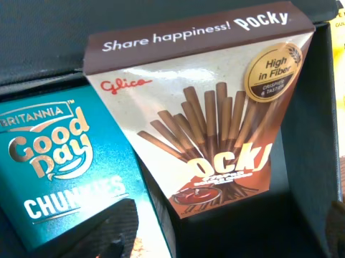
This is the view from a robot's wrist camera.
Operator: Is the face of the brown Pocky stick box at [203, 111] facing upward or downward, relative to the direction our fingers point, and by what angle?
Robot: Down by 24°
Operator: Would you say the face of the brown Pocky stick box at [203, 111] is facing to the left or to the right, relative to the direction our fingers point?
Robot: Right
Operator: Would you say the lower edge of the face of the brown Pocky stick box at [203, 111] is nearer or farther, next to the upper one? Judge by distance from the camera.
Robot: Farther
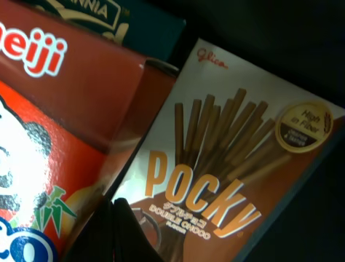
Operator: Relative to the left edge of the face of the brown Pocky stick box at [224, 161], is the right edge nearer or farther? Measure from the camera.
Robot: Farther
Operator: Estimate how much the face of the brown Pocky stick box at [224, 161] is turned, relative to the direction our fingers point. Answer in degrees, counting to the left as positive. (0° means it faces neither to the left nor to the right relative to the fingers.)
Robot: 6
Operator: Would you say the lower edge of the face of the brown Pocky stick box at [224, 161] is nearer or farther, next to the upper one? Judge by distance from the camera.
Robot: Farther
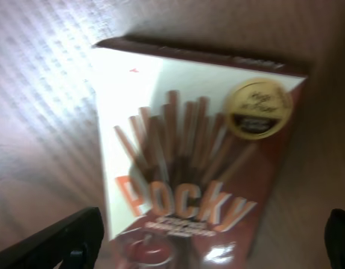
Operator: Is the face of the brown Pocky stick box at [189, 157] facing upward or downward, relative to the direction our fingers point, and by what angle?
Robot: Down by 3°
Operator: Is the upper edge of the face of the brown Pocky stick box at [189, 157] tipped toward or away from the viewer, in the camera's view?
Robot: Toward
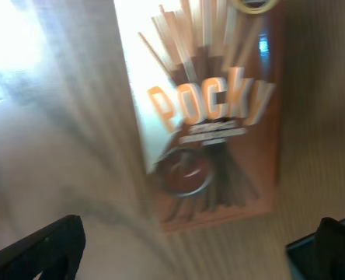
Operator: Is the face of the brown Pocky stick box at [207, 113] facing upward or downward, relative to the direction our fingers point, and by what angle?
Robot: Up by 3°
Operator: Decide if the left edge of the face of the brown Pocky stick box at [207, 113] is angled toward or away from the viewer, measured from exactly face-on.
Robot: Toward
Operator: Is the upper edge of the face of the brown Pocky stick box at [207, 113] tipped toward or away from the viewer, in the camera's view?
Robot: Toward
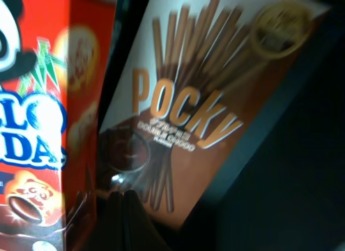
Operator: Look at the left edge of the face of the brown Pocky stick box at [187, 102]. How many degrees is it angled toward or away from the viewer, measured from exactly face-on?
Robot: Toward by 6°
